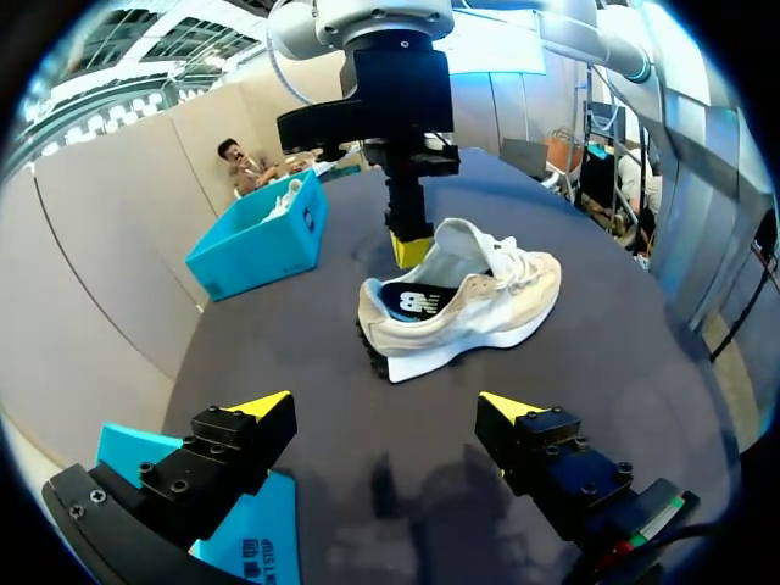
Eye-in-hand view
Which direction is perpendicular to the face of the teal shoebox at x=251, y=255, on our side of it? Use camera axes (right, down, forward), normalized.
(0.14, 0.67, -0.73)
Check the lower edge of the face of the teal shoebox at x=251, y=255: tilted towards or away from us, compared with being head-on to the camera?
Away
